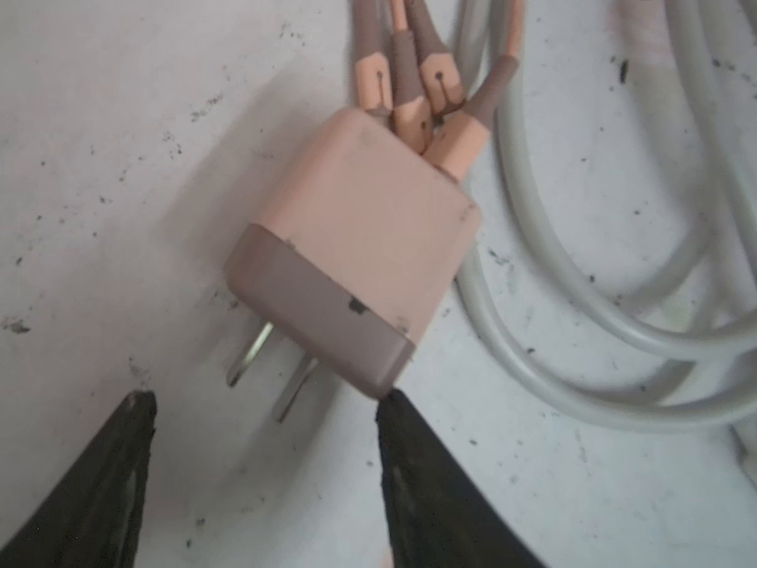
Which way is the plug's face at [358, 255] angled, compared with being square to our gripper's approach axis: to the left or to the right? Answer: Right
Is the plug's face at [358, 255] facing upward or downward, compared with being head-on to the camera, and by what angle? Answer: 2° down
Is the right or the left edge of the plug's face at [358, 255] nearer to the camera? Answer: Left
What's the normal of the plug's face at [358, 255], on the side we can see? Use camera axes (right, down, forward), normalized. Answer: [0.38, 0.09, -0.92]
